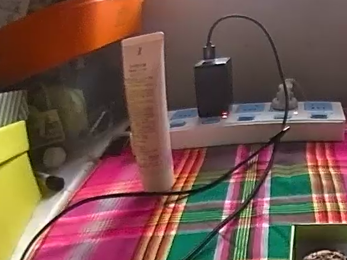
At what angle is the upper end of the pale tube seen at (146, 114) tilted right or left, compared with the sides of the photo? Left by 7 deg.
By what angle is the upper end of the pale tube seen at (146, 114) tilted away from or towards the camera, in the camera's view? Towards by 10 deg.
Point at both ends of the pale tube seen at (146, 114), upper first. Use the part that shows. (140, 35) and (160, 192)
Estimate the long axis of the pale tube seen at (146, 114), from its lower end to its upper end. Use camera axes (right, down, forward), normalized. [-0.18, -0.96, -0.23]
